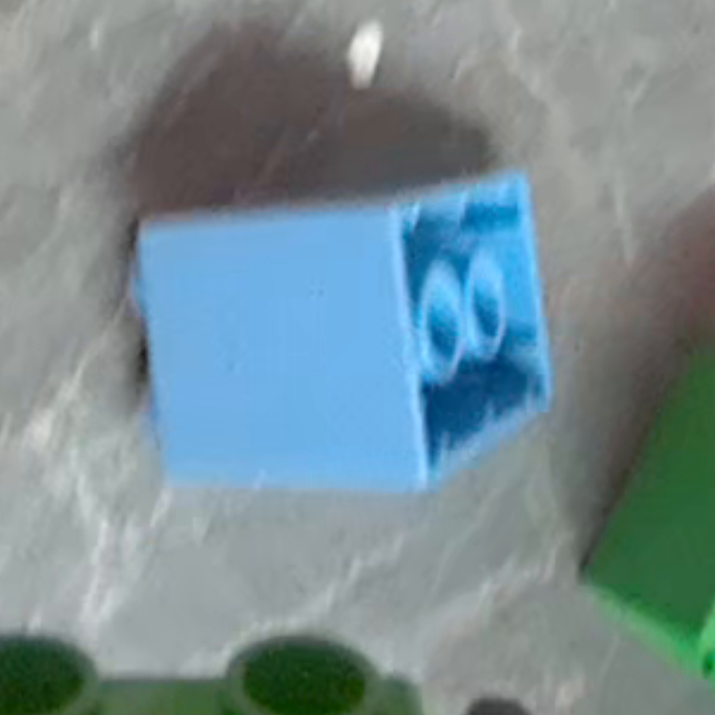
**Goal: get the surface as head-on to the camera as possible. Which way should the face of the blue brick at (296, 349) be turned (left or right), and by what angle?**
turn it 27 degrees right

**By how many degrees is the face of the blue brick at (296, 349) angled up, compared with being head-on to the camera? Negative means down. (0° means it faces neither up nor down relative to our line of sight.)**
-12

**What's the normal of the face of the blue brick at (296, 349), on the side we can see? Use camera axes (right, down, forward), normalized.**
x=-0.42, y=0.19, z=-0.89

